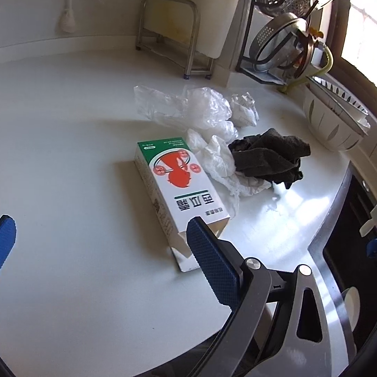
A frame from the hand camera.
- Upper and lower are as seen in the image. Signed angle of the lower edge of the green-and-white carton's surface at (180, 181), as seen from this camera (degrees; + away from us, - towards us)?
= -41
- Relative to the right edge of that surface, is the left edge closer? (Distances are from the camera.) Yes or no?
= yes
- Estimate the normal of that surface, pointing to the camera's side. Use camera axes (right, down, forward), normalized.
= (0.30, -0.60, -0.74)
